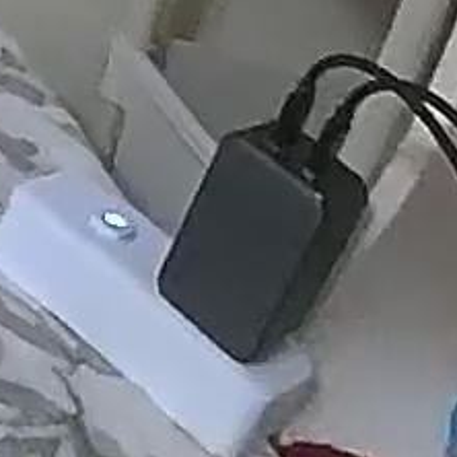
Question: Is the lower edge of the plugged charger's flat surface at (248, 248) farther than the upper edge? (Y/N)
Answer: Y

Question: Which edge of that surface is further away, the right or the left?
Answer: left

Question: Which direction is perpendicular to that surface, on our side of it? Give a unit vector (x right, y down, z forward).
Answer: x=-0.47, y=0.22, z=-0.86

